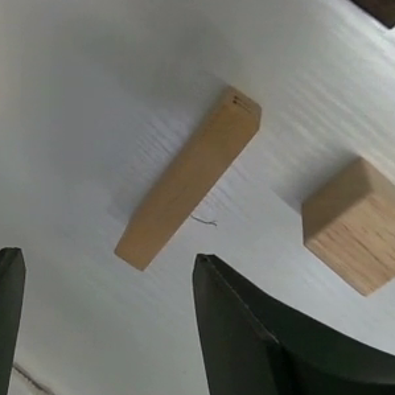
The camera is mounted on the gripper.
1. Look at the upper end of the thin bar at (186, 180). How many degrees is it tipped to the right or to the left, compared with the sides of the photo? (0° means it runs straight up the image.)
right by 37°
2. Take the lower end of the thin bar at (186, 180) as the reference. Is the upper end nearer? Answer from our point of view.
yes
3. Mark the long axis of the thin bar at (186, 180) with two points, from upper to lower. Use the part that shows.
(248, 97) and (126, 261)
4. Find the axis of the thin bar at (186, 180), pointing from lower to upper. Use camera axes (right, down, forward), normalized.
[0.56, -0.72, -0.41]
